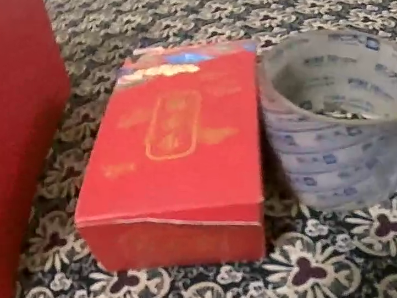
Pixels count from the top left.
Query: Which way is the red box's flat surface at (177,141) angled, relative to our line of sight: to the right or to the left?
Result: Left
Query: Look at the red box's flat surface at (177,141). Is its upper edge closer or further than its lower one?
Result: Further
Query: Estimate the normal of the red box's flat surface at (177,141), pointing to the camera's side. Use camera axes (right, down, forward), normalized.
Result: x=-0.17, y=-0.71, z=-0.69
